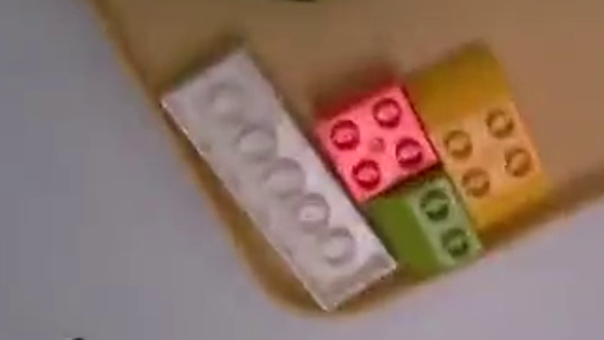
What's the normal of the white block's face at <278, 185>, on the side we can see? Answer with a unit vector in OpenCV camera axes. x=-0.07, y=0.38, z=-0.92
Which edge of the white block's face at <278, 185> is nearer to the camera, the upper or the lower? Upper.
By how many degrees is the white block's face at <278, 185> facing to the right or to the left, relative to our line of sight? Left by 6°.
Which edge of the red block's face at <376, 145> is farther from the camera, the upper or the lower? Lower.
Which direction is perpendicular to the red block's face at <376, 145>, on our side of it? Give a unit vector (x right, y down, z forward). x=-0.15, y=0.25, z=-0.96
